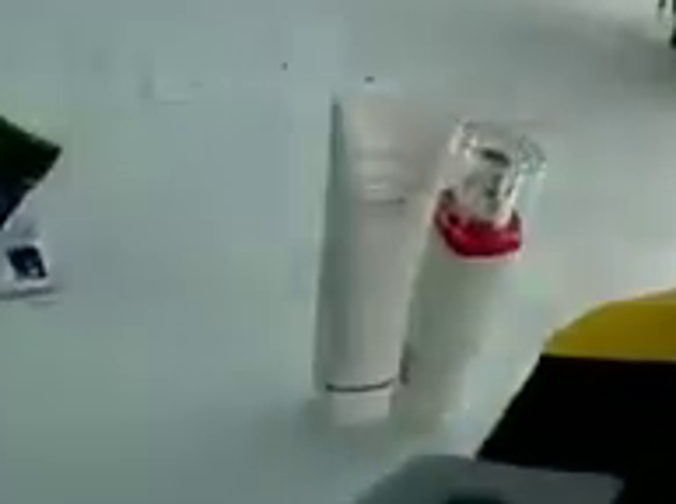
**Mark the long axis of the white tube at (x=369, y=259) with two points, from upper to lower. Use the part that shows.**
(x=397, y=92) and (x=355, y=426)

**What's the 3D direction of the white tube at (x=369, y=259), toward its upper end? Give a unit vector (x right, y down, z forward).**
(0.13, -0.79, -0.60)

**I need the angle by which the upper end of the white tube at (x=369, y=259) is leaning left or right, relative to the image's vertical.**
7° right

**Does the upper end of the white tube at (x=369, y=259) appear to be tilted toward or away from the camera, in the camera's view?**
toward the camera

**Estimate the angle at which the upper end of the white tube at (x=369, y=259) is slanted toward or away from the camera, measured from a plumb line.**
2° away from the camera

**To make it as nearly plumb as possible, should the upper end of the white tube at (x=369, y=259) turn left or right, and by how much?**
turn it 2° right

